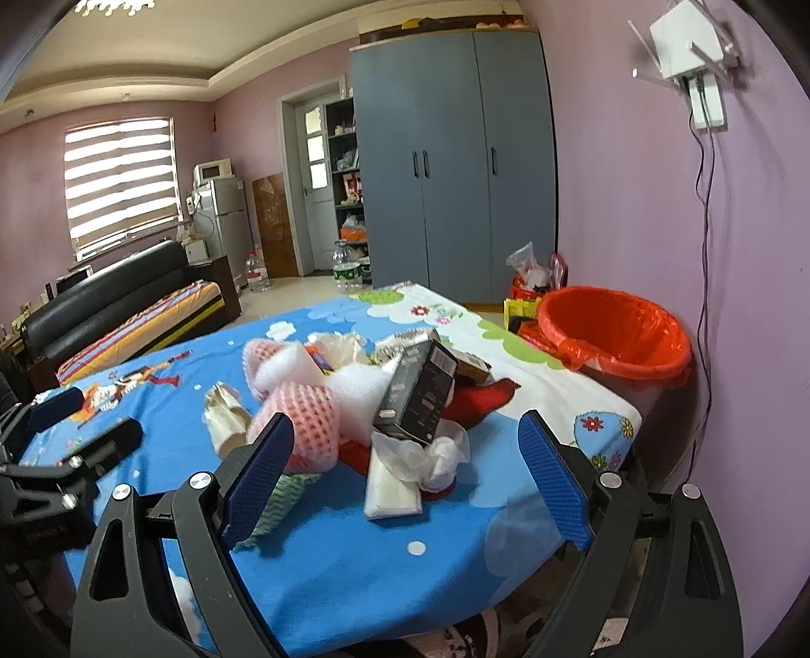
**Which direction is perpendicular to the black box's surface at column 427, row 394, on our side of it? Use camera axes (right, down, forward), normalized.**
[0.58, -0.25, -0.77]

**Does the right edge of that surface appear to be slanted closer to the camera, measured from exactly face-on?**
Nope

